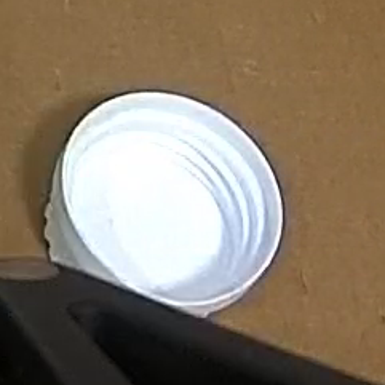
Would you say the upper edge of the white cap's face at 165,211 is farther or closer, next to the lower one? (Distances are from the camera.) Farther
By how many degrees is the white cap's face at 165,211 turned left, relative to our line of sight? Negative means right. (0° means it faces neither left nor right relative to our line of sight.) -25
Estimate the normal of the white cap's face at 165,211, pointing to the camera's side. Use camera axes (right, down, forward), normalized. x=0.39, y=-0.44, z=-0.81
